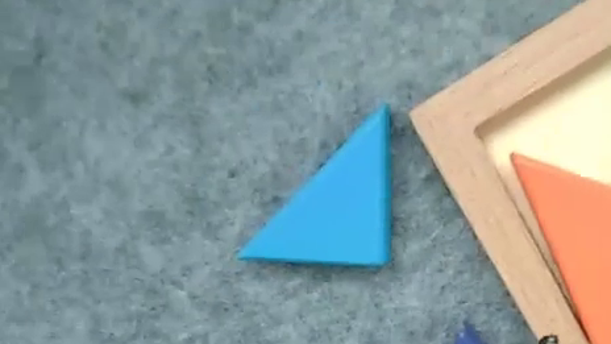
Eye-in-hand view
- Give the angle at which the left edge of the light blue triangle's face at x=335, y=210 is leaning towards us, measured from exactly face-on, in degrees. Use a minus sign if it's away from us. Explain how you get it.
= Normal (right, down, forward): (-0.23, 0.12, -0.97)
Result: -11
